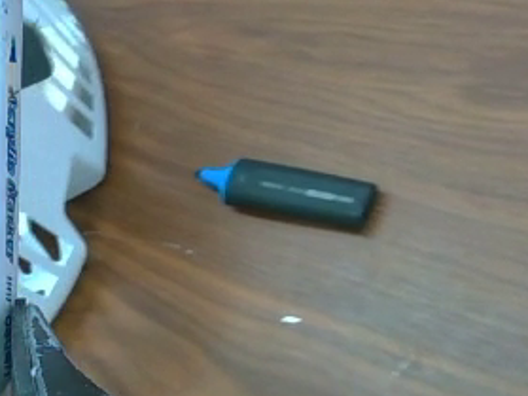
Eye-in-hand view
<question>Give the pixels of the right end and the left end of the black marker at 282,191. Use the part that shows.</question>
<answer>373,210 and 197,173</answer>
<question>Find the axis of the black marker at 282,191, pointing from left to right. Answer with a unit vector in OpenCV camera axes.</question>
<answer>(0.86, 0.20, -0.47)</answer>
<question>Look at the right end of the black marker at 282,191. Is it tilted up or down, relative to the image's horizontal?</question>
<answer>Down</answer>
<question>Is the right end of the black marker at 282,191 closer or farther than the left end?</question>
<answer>Closer</answer>
